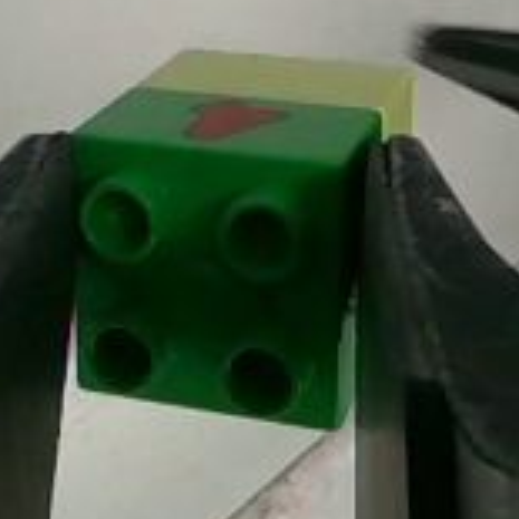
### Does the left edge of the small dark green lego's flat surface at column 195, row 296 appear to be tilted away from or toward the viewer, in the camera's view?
Away

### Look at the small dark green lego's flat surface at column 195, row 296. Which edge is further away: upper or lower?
Lower

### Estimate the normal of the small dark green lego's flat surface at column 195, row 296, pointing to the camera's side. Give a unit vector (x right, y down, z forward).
(-0.23, 0.38, -0.90)

